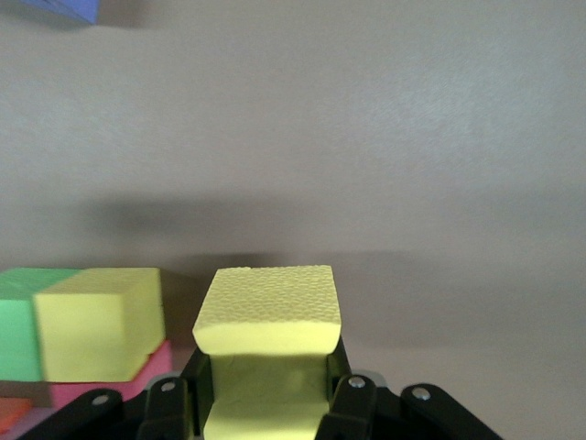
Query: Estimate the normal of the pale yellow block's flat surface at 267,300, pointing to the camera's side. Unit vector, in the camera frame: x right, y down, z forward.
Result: (0.00, -0.97, -0.25)
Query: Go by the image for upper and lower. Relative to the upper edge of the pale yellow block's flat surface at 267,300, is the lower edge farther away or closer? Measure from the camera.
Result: closer
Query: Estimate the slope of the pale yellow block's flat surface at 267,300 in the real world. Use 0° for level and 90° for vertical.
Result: 85°
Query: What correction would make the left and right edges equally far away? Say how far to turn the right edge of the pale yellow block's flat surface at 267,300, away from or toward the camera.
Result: turn it 3° away from the camera
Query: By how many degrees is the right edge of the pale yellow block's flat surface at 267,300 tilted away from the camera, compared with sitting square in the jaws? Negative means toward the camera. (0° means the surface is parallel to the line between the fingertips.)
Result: 1
